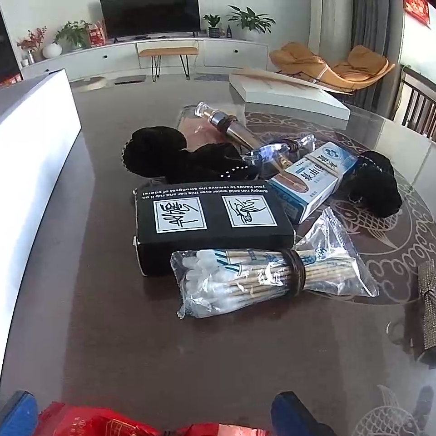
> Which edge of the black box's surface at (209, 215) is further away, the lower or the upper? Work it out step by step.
Normal (right, down, forward): x=0.10, y=-0.72, z=-0.69
Result: the upper edge
